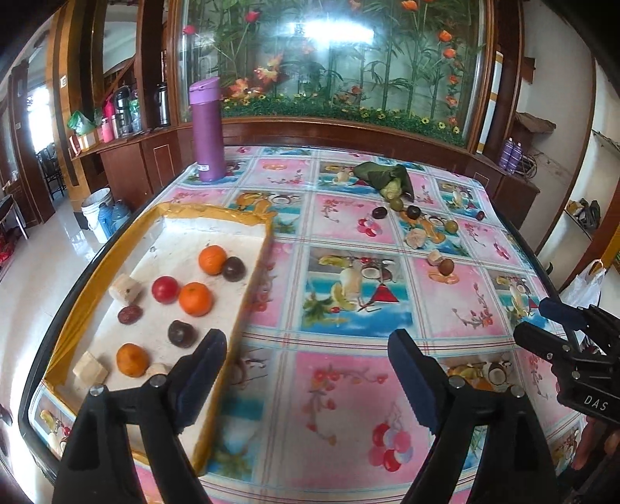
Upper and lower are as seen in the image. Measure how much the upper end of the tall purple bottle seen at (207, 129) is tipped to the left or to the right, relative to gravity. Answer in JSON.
{"direction": "right", "degrees": 1}
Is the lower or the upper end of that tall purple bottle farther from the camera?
the lower end
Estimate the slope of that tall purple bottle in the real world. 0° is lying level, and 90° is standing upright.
89°
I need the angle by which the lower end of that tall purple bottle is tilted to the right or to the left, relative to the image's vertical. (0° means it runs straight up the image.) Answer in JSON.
{"direction": "right", "degrees": 4}
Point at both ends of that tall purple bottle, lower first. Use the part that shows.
(212, 182) and (204, 78)
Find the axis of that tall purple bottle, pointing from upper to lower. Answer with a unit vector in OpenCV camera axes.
[-0.08, 0.76, 0.65]
